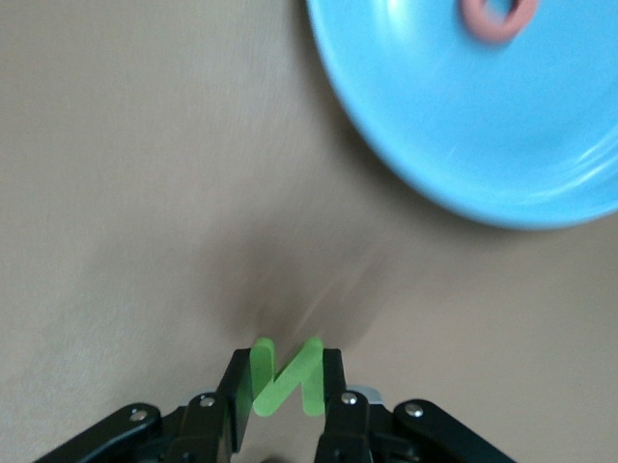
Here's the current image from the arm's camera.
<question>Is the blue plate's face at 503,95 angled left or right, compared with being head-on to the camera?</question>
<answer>Right</answer>
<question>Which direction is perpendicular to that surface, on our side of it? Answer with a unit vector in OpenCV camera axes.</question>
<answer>(0.13, 0.10, -0.99)</answer>
